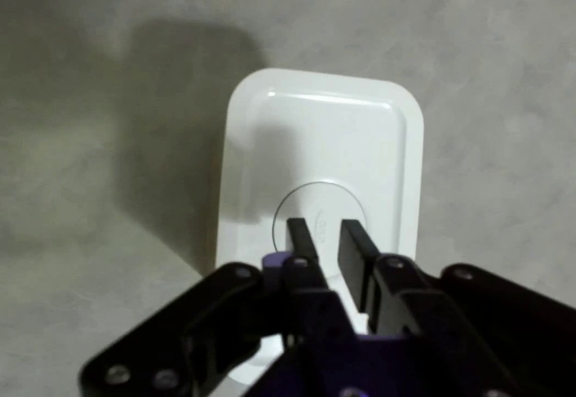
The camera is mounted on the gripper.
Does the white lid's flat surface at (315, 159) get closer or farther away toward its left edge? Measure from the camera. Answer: Closer.
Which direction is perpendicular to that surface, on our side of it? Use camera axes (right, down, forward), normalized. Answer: (0.26, 0.02, -0.97)
